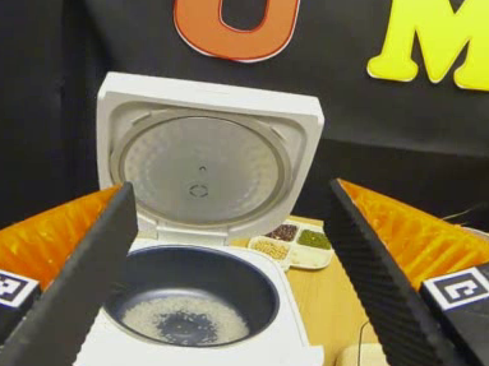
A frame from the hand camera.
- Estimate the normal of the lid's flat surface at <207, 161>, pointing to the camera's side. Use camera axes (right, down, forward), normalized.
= [0.00, 0.68, -0.73]
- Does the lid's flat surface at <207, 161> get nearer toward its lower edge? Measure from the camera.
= No
